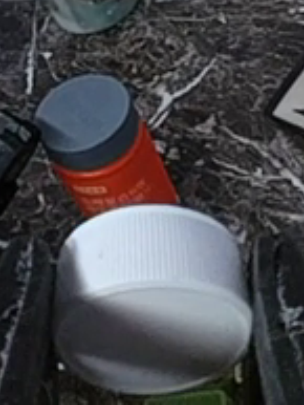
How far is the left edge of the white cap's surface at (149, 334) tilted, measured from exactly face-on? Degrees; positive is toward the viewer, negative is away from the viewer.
6
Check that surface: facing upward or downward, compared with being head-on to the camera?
Down.
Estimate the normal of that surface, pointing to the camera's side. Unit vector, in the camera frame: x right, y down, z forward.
(0.07, 0.62, -0.78)
